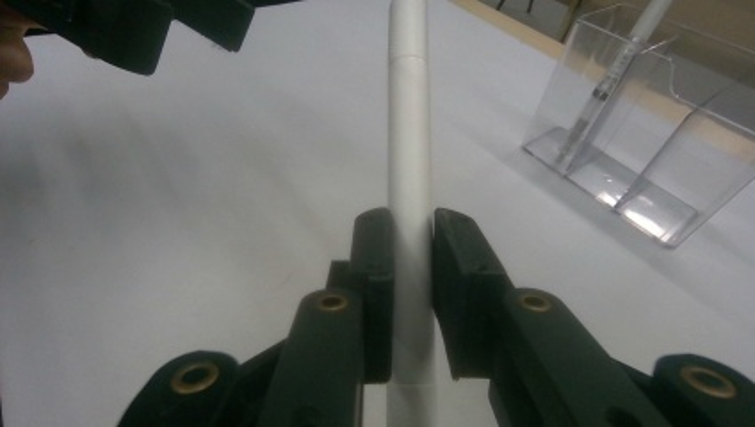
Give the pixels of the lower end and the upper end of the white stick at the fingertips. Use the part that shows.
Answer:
(418, 426) and (403, 0)
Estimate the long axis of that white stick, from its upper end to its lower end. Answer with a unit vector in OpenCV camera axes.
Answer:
(0.02, 0.98, -0.18)
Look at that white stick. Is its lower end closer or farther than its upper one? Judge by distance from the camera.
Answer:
closer
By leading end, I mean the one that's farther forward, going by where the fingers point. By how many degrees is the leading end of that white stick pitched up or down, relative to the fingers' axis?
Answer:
62 degrees up
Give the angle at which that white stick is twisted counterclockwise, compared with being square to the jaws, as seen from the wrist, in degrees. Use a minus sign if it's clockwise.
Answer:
1
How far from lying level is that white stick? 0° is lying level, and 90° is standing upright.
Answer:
31 degrees
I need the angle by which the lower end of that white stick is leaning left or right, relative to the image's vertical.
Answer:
2 degrees right
